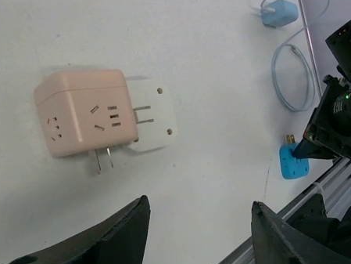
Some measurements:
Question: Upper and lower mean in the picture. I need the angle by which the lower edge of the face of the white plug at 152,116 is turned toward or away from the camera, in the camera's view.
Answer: 11° toward

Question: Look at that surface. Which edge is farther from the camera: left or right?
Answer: right

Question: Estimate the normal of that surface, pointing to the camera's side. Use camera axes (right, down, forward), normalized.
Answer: [0.51, -0.13, -0.85]

